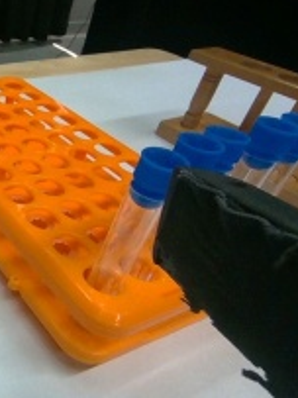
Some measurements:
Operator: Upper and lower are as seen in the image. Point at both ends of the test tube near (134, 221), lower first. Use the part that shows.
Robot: (101, 291) and (168, 149)
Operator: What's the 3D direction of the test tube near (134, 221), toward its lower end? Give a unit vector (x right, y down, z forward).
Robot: (-0.33, 0.77, 0.55)
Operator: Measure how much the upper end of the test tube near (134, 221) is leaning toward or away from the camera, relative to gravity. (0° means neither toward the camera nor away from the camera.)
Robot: Toward by 2°.
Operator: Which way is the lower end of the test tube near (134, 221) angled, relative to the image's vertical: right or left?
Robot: Left.
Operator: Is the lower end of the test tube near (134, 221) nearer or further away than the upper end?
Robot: Further away.
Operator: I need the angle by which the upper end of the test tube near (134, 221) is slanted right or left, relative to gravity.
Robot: 0°.
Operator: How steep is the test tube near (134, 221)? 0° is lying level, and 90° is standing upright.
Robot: 88°.
